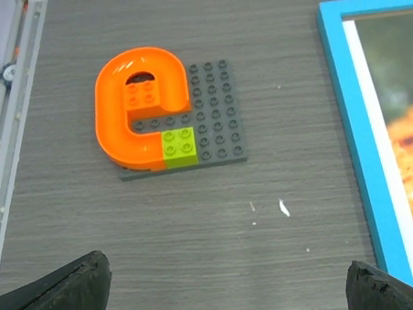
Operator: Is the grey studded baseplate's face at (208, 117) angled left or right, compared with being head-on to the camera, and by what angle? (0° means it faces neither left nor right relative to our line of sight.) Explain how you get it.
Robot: Normal (right, down, forward): [-0.09, -0.52, -0.85]
Result: Left by 6 degrees
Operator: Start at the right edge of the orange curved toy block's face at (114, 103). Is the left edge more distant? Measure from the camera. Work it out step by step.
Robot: Normal (right, down, forward): [-0.10, -0.50, -0.86]
Result: Yes
